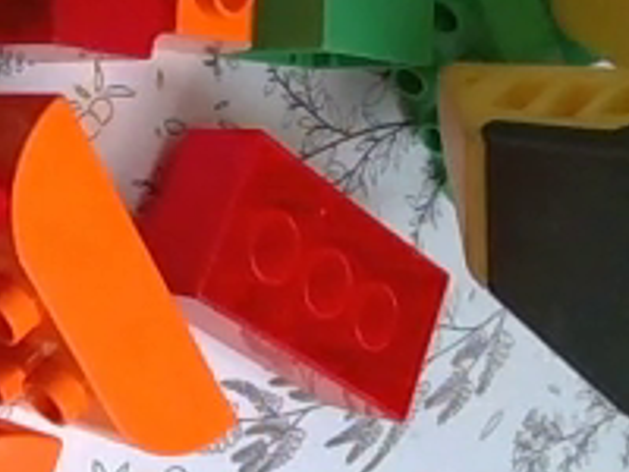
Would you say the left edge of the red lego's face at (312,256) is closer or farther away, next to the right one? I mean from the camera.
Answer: closer
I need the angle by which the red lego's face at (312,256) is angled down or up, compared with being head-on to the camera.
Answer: down by 6 degrees
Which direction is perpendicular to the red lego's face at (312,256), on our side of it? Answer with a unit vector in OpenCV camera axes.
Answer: x=0.72, y=0.06, z=-0.69
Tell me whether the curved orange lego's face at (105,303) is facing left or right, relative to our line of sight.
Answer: right
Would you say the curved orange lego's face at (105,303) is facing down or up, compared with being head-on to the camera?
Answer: down
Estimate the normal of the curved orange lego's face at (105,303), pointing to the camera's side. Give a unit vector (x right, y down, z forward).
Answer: x=0.73, y=0.08, z=-0.67
